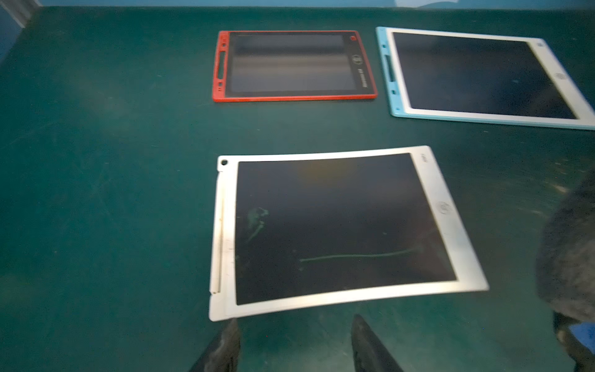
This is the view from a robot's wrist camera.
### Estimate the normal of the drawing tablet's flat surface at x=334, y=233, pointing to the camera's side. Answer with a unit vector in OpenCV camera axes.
x=0.06, y=-0.47, z=-0.88

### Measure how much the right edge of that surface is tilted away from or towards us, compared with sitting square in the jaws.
3° away

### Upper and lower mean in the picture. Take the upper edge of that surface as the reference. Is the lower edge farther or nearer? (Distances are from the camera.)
nearer

